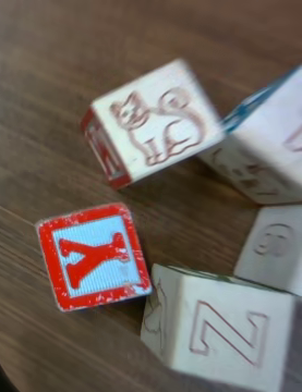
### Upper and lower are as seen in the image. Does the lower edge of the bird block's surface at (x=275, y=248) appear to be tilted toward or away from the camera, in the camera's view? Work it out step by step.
Normal (right, down, forward): (-0.90, -0.35, -0.27)
Result: Toward

